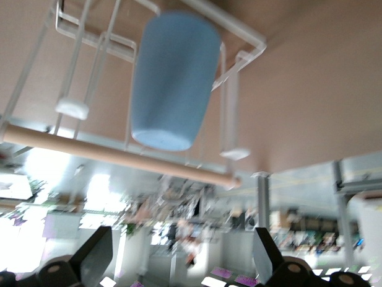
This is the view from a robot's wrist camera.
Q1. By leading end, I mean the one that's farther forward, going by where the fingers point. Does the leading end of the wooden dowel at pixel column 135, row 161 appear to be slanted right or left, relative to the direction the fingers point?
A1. Right

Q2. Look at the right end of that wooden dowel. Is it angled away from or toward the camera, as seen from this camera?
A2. Away

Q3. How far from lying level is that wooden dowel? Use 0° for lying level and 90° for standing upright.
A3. 1°

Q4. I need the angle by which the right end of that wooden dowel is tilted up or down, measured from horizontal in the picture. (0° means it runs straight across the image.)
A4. Down by 12°

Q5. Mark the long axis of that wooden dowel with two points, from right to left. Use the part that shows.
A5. column 241, row 184 and column 4, row 131

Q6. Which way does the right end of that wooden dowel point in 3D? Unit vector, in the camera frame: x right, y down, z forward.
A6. [0.84, 0.25, 0.48]

